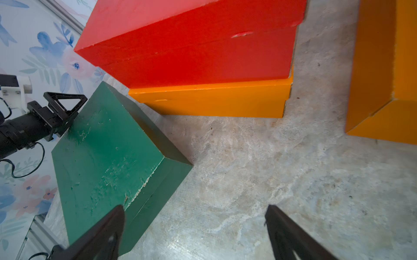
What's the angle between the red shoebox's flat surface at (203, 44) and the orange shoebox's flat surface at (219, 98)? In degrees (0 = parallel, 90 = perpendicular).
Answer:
2°
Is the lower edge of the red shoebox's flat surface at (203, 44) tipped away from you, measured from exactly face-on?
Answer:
yes
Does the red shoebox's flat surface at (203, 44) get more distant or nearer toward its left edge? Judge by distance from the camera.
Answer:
more distant
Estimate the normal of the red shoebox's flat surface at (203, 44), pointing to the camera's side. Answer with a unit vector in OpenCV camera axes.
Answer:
x=-0.20, y=0.95, z=-0.24
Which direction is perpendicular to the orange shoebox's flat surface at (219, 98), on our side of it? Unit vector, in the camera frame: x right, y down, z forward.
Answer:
x=-0.19, y=0.94, z=-0.27
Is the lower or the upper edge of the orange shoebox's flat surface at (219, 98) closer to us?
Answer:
the upper edge
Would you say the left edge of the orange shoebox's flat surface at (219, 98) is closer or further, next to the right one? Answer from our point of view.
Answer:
further
